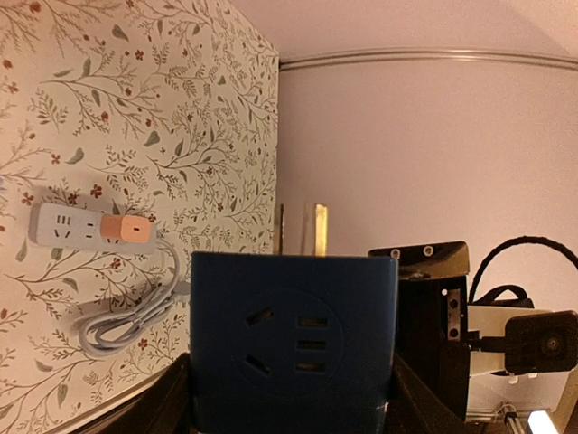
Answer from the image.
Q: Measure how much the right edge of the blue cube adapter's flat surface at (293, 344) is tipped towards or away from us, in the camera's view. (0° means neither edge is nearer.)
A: 6° towards us
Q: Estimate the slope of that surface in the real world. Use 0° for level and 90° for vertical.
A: 76°
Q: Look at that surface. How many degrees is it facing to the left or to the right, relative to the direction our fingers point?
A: 9° to the left
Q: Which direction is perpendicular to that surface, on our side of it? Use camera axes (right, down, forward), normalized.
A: [-0.12, -0.15, -0.98]
